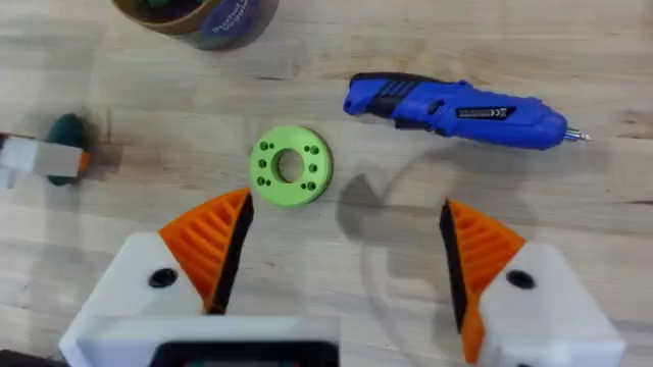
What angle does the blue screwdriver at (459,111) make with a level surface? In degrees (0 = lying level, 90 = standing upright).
3 degrees
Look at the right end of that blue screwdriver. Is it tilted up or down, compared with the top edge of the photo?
down
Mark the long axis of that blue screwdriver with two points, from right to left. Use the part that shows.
(591,137) and (347,88)
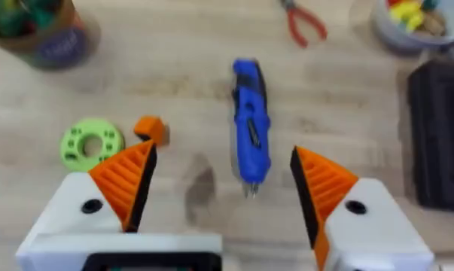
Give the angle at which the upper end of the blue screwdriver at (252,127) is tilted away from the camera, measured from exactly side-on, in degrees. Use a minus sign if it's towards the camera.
21
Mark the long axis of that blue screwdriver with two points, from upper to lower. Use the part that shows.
(248,58) and (255,196)
